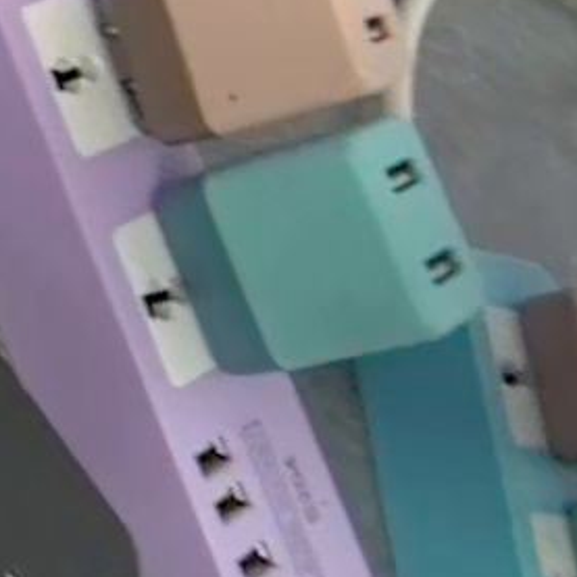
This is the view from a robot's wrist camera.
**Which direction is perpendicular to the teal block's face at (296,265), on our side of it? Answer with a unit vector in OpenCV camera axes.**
x=-0.44, y=0.30, z=-0.85

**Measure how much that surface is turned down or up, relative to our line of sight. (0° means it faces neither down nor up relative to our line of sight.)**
down by 19°

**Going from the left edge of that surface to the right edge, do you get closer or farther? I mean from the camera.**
closer

